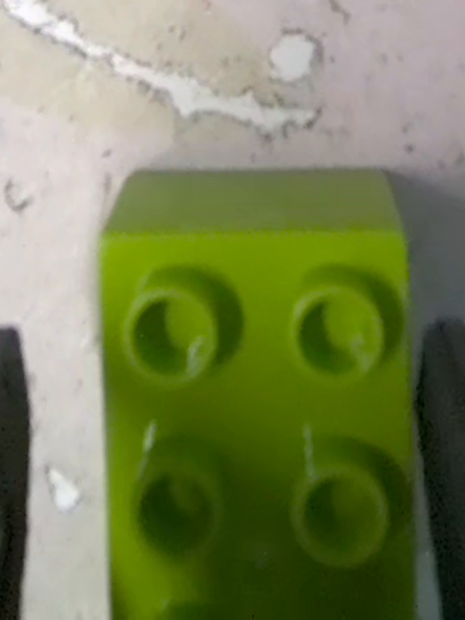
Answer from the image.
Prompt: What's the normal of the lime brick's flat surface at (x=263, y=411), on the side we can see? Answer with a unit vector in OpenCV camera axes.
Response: x=-0.03, y=0.37, z=-0.93

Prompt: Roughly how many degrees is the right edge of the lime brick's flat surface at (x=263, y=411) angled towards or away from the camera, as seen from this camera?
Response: 0°

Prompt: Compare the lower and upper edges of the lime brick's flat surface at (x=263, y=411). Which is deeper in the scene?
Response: the lower edge

